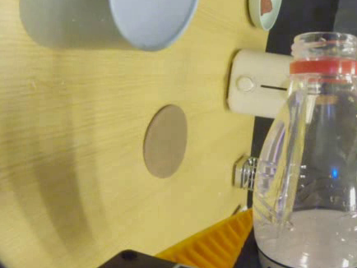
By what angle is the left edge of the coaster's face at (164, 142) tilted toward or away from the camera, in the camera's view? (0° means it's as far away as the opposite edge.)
toward by 57 degrees
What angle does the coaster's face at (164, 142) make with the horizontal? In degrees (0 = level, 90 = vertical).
1 degree
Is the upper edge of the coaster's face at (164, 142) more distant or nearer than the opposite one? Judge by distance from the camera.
nearer
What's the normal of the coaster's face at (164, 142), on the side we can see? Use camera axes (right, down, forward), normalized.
(0.84, 0.20, -0.50)
